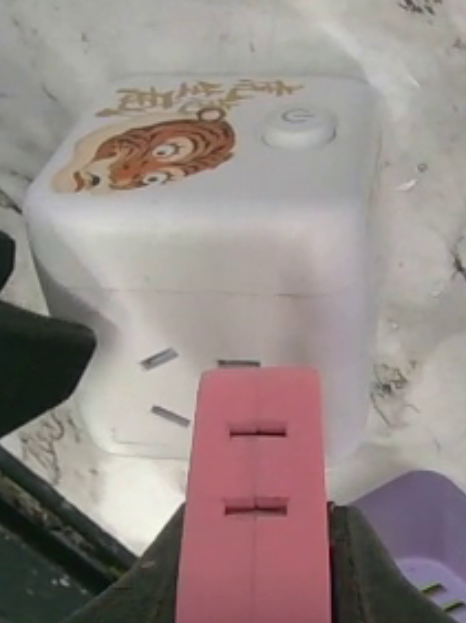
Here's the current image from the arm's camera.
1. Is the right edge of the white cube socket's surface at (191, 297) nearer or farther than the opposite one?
nearer
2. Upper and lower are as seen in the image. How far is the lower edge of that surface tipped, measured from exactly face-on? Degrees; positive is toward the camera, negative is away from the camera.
-36
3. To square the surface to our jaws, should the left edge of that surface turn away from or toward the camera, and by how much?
turn it 7° toward the camera
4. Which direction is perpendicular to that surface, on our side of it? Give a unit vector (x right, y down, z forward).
(-0.20, 0.58, -0.79)
